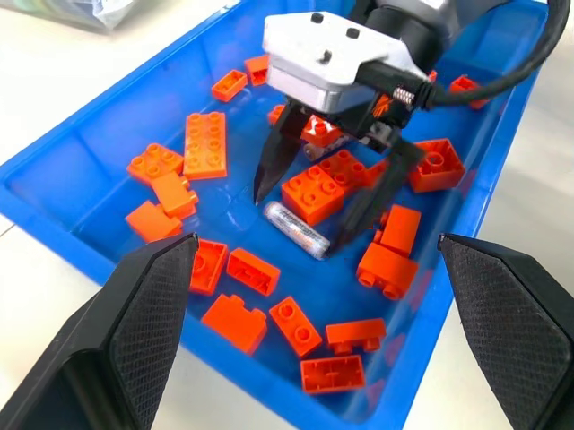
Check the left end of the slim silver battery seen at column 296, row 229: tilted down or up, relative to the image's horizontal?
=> up
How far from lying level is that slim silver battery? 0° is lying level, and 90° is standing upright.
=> 1 degree
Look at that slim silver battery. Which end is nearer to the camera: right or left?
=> right
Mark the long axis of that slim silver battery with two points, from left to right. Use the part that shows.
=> column 265, row 206 and column 326, row 253
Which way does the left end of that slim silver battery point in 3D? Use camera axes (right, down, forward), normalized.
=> [-0.72, -0.54, 0.43]
